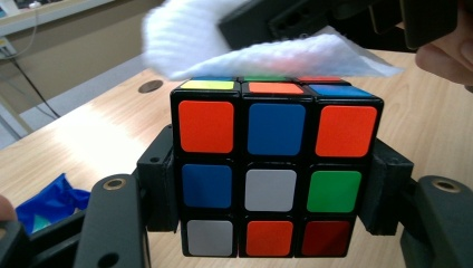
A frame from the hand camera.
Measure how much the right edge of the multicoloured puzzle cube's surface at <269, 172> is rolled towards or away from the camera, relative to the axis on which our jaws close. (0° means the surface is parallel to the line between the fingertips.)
2 degrees towards the camera.
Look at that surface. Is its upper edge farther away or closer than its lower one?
Closer.
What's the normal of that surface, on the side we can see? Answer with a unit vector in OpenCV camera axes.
x=-0.03, y=0.30, z=-0.95
